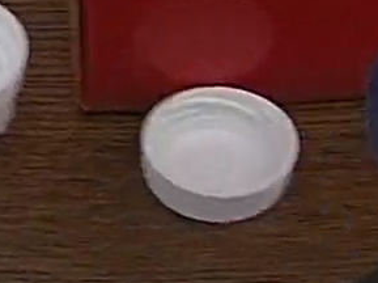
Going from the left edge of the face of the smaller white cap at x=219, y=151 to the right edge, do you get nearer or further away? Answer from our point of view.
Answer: Further away.
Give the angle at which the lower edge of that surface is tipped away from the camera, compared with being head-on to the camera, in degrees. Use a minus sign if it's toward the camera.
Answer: -36
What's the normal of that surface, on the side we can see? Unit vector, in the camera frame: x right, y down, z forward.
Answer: x=0.09, y=-0.59, z=-0.80
